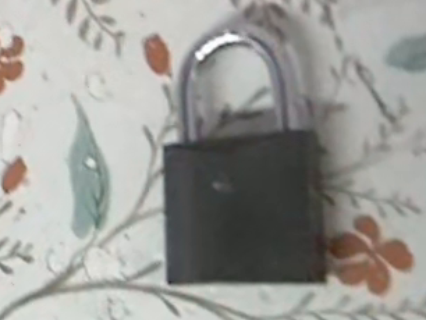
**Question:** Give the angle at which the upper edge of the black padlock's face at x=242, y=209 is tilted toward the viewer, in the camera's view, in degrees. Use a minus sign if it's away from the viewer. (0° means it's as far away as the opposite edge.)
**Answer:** -1

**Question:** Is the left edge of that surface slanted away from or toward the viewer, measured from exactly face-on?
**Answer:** Away

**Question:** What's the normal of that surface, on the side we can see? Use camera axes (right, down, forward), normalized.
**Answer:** [-0.40, -0.05, -0.91]

